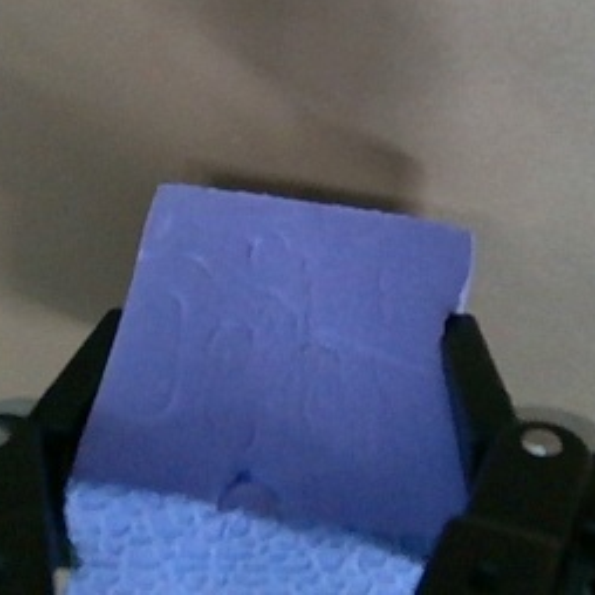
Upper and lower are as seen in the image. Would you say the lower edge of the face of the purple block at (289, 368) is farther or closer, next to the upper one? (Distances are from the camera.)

closer

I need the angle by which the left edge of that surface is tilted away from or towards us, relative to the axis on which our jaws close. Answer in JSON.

{"direction": "towards", "degrees": 9}

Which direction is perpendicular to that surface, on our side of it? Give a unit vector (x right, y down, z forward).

x=0.10, y=-0.63, z=-0.77

